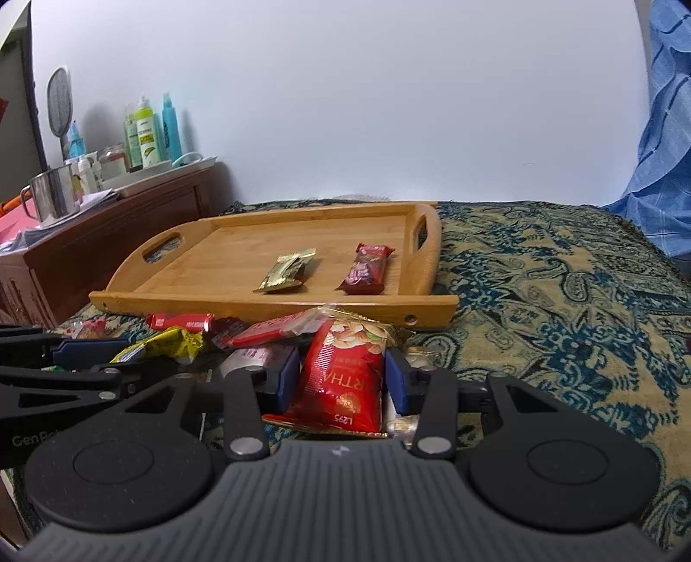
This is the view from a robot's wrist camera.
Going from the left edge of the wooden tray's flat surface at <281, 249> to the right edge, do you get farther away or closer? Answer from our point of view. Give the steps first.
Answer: Normal (right, down, forward): [-0.12, -0.87, -0.47]
Result: Closer
